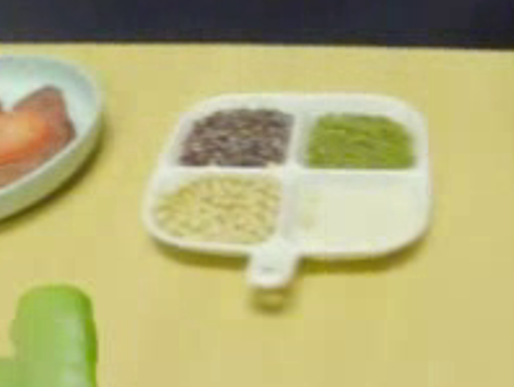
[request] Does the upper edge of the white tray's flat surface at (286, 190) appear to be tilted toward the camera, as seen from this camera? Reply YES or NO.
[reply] NO
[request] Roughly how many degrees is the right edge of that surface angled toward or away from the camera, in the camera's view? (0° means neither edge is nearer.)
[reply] 4° toward.
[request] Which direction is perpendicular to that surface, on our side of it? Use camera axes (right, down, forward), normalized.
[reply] (-0.07, -0.75, -0.66)
